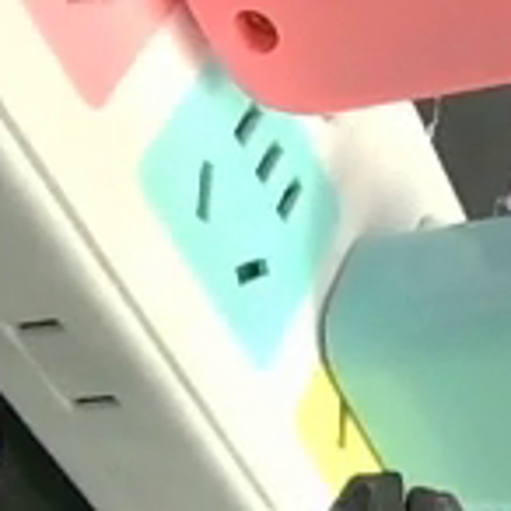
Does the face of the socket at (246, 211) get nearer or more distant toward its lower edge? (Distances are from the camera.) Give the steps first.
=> Normal (right, down, forward): x=0.83, y=-0.10, z=-0.55
Result: Nearer.
